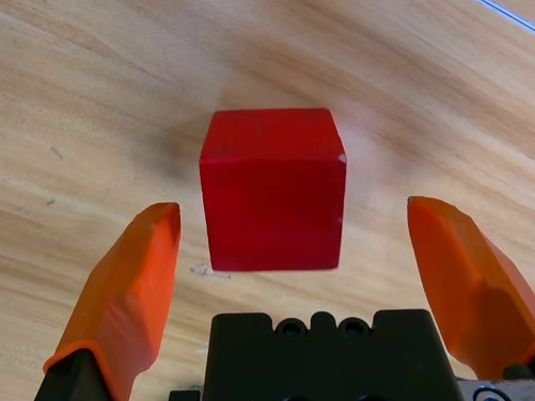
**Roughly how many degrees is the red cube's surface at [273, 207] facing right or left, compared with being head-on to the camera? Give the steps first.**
Normal (right, down, forward): [0.00, 0.51, -0.86]
Result: right by 1 degree

